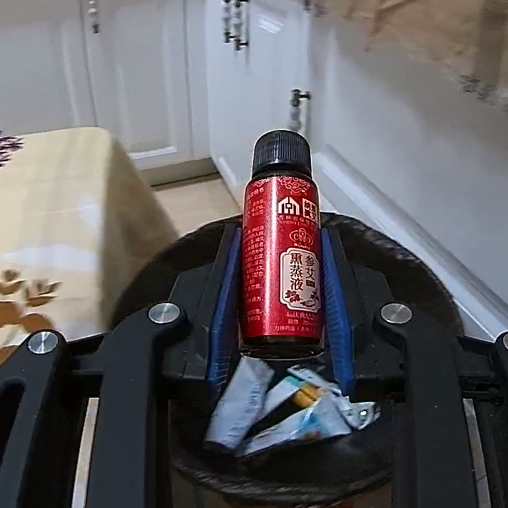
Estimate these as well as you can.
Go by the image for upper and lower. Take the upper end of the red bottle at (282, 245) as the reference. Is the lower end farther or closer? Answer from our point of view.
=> closer
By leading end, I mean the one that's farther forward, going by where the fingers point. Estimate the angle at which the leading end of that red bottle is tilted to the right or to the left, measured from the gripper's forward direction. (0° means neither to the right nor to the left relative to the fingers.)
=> 3 deg right
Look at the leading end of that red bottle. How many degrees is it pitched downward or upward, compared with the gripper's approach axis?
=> 33 deg up
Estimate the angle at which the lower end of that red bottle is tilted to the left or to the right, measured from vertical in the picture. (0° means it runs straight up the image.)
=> 3 deg left
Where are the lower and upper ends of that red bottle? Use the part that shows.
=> (277, 359) and (287, 130)
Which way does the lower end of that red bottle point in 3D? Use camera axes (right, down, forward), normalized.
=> [-0.08, 0.90, -0.43]
